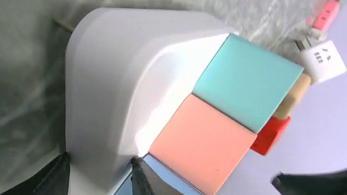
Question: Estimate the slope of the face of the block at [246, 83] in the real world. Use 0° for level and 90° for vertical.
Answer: 78°.

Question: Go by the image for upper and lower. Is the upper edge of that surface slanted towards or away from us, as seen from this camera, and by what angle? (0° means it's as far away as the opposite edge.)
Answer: Away from us by 14°.

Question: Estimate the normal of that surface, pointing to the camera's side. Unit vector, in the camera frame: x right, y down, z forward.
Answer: (-0.11, -0.20, -0.97)

